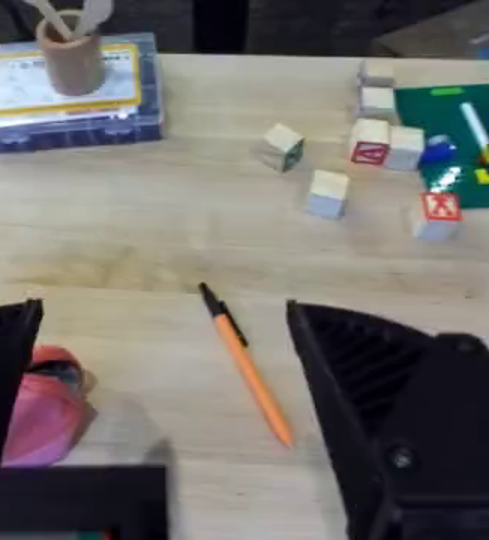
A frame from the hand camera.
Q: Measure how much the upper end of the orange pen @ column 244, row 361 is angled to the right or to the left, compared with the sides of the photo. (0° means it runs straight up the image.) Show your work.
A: Ends: upper column 203, row 282; lower column 289, row 446
Result: to the left by 28°
